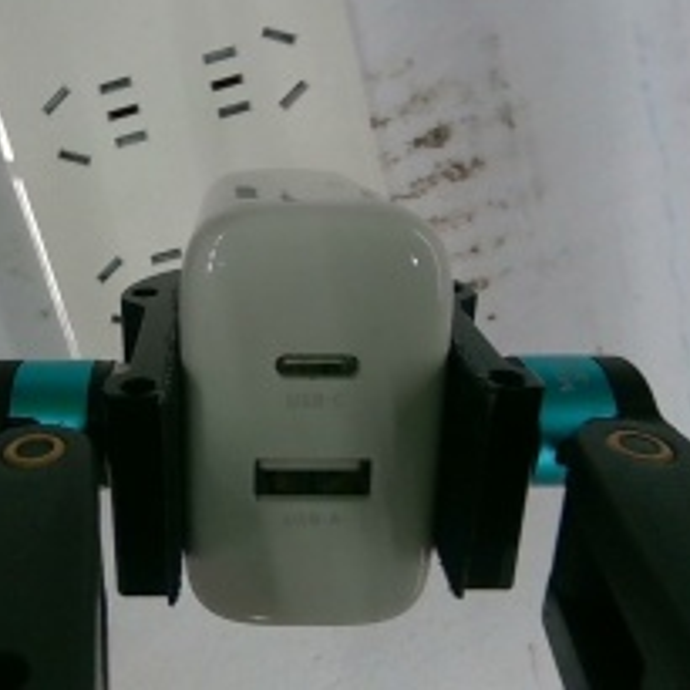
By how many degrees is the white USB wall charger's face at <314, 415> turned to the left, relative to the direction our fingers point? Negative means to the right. 1
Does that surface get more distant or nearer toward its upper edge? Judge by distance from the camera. nearer
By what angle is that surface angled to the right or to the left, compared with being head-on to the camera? to the right by 7°
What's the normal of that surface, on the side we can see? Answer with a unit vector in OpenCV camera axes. (0.16, 0.31, -0.94)
